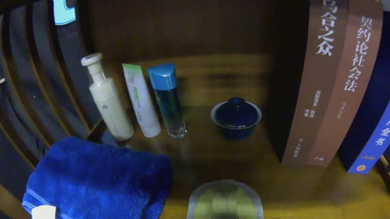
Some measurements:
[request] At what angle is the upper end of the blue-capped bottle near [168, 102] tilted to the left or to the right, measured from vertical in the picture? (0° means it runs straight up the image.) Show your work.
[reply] Ends: upper [159, 65]; lower [179, 139]
Result: 15 degrees left
